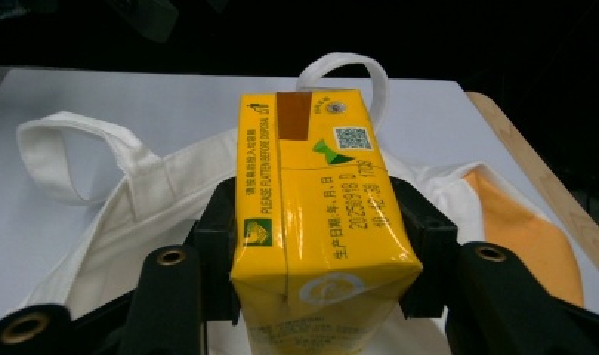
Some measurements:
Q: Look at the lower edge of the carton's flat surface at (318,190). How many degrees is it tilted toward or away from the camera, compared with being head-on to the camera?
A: Toward by 37°
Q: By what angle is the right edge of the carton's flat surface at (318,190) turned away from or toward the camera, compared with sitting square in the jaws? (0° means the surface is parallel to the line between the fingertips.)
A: Away by 4°
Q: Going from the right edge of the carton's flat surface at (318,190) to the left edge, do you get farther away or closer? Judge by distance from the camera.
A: Closer
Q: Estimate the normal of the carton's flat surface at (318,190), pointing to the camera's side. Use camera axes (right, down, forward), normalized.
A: x=0.11, y=-0.63, z=-0.77
